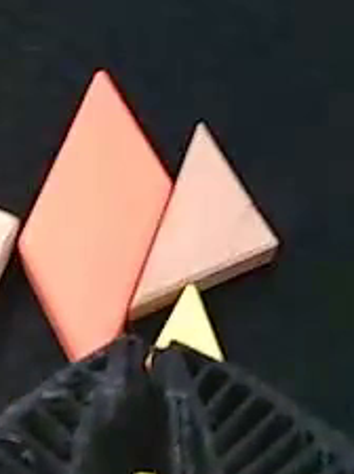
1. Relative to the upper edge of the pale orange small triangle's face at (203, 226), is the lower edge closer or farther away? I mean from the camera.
Closer.
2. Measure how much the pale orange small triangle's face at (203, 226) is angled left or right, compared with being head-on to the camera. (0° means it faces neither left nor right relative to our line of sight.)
10° right.
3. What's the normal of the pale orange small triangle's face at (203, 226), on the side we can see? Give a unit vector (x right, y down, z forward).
[0.12, -0.47, -0.87]
